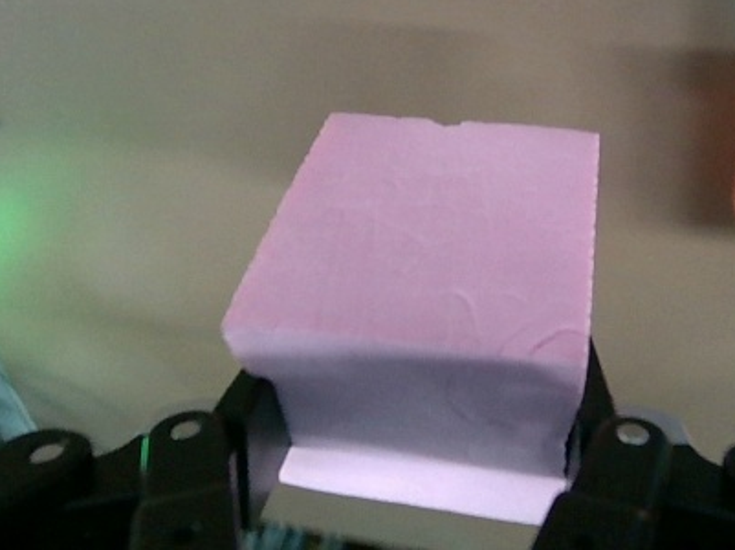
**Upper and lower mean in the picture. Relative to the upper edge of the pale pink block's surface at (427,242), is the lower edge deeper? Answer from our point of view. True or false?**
False

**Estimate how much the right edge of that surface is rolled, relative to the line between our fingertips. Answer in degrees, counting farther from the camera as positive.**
2

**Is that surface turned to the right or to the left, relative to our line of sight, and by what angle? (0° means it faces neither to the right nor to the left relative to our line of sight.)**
Left by 2°

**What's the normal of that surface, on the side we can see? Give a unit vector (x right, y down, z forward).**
(-0.09, -0.64, -0.76)

